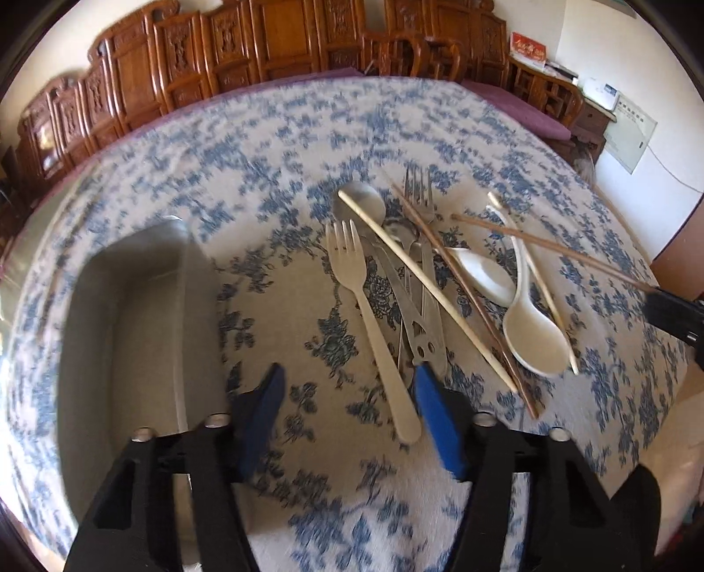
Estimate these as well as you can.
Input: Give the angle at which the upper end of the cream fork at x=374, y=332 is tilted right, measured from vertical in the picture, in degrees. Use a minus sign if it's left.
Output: -21
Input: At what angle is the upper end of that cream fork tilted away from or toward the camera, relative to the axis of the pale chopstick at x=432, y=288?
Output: Away by 14°
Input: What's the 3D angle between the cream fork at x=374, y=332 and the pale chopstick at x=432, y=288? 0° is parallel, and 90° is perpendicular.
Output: 22°
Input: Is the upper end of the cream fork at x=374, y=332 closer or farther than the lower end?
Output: Farther
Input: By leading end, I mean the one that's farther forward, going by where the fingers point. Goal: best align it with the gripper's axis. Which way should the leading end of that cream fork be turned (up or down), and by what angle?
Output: Turn it down by 42°
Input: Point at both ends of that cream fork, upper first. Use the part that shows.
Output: x=331, y=222 and x=414, y=442
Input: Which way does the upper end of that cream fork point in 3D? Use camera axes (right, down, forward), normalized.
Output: (-0.29, -0.78, 0.55)
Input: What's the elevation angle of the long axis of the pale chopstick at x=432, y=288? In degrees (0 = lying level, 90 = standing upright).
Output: 7°
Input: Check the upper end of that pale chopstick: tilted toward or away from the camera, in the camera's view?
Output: Away
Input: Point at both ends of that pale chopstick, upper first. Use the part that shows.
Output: x=338, y=191 and x=516, y=392
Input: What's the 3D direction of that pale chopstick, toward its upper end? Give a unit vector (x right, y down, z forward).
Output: (-0.60, -0.73, 0.33)
